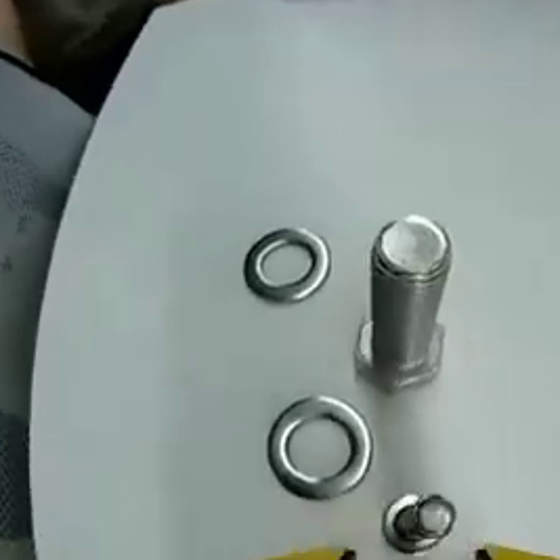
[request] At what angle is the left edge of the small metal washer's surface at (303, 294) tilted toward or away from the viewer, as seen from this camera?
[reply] 9 deg away
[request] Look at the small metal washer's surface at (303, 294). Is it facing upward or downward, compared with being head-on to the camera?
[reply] up
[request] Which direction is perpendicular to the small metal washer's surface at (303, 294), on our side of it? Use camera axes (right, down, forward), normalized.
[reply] (-0.18, -0.54, -0.82)
